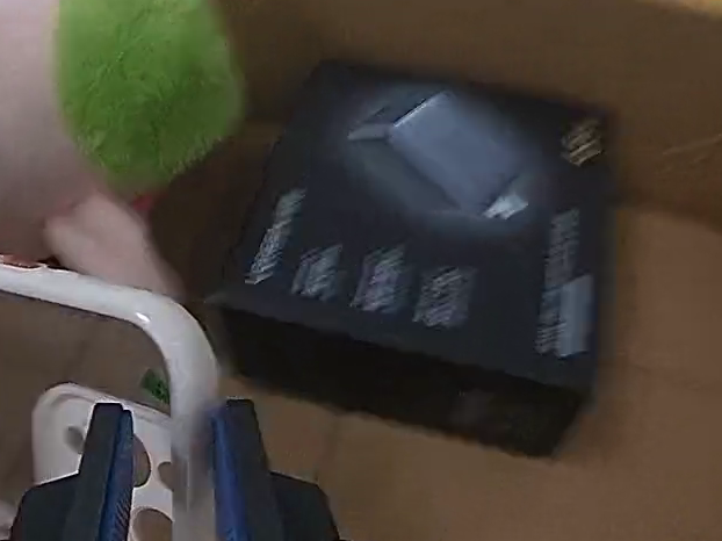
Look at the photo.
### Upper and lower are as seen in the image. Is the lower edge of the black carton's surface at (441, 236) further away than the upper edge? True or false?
false

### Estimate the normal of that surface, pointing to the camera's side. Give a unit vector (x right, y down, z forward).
x=0.02, y=-0.56, z=-0.83

